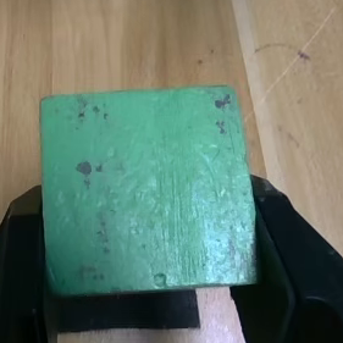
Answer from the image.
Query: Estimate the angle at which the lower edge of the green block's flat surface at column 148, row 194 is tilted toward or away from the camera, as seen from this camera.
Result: 13° toward the camera
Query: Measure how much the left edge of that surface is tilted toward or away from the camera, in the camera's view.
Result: 7° toward the camera
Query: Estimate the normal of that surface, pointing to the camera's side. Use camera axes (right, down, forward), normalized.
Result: (0.16, -0.27, -0.95)
